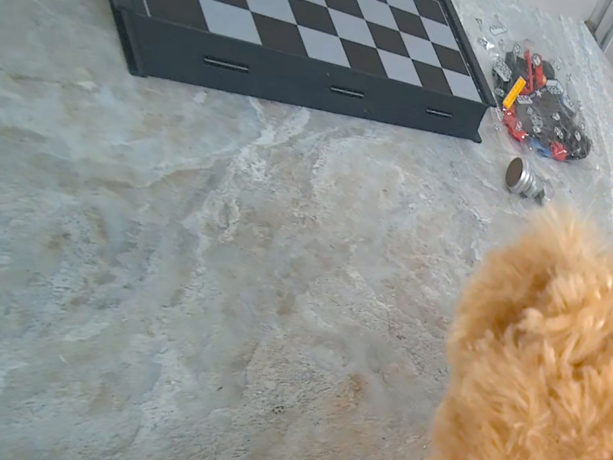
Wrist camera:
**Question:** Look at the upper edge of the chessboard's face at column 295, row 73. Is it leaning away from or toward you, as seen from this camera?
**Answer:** Toward.

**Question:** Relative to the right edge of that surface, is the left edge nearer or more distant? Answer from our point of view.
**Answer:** Nearer.

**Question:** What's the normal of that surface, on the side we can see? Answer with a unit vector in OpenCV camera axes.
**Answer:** (0.19, 0.78, -0.60)

